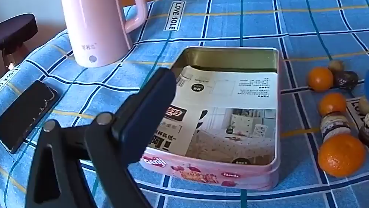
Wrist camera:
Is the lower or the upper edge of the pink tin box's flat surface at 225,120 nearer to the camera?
lower

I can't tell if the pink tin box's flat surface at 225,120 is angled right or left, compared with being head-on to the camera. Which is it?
left

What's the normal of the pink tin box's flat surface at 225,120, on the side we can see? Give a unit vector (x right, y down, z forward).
x=-0.19, y=-0.72, z=-0.67

